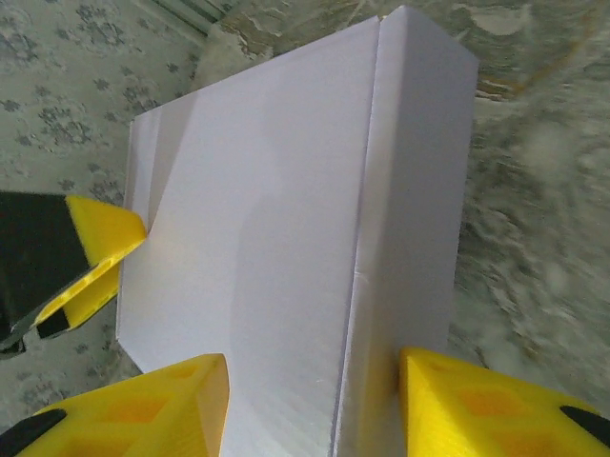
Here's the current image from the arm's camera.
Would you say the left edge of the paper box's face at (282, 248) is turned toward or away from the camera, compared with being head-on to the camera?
away
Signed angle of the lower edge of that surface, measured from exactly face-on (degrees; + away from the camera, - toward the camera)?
-3
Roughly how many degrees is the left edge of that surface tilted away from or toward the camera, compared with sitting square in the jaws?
away by 48 degrees
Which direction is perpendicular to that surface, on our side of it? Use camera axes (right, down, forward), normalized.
(-0.75, -0.07, -0.66)
